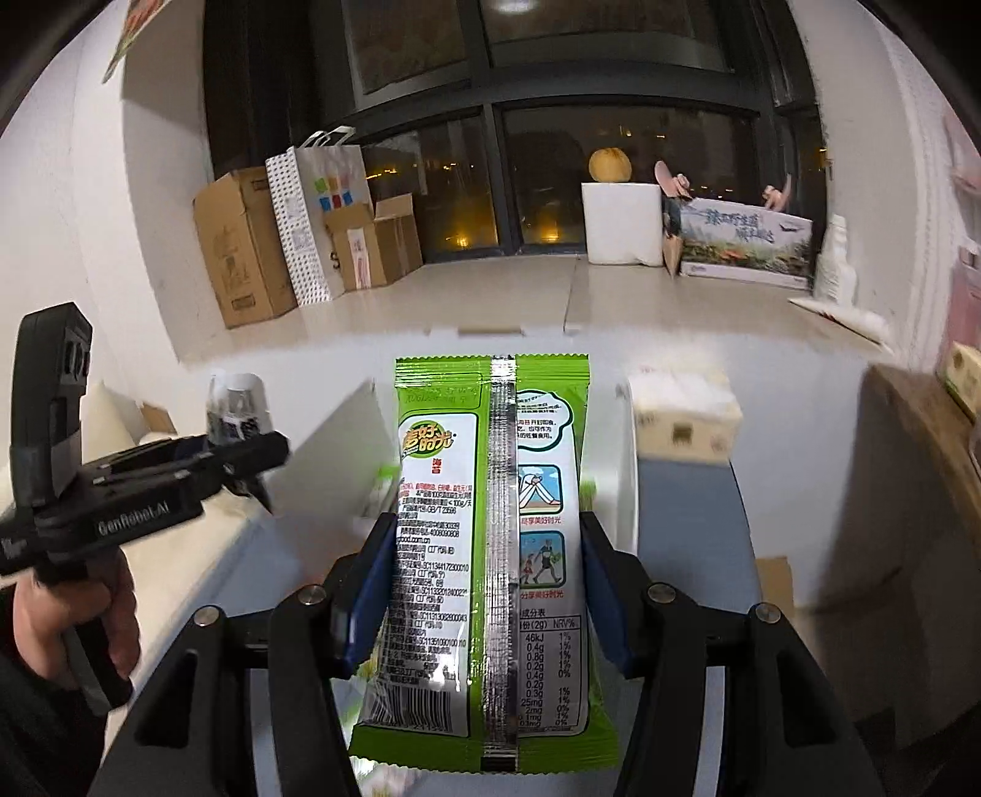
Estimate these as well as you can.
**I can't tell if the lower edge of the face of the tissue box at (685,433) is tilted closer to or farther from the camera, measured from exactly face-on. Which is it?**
Farther from the camera

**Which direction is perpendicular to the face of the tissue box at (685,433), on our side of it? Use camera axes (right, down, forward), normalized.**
x=-0.33, y=0.55, z=-0.77

